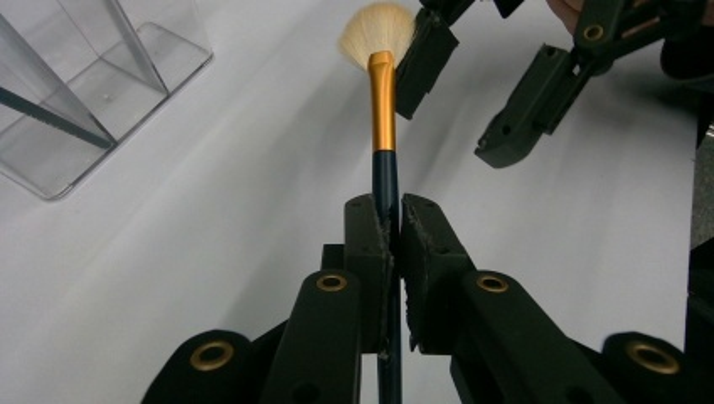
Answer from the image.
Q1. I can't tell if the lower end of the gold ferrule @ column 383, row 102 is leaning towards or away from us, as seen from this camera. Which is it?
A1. Towards us.

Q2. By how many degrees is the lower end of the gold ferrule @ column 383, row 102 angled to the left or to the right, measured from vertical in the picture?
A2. To the right by 1°.

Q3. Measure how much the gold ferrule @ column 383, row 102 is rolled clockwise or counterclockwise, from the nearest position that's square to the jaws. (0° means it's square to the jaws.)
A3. 0°.

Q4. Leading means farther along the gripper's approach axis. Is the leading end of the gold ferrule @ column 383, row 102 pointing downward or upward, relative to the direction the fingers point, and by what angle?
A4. Upward by 59°.

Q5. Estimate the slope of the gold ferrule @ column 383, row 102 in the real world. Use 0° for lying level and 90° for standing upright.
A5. 11°.

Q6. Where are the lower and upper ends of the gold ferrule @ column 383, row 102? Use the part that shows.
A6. column 384, row 150 and column 382, row 51

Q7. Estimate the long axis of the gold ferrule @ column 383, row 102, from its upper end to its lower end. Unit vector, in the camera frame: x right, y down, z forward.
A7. (0.00, 0.97, -0.24)

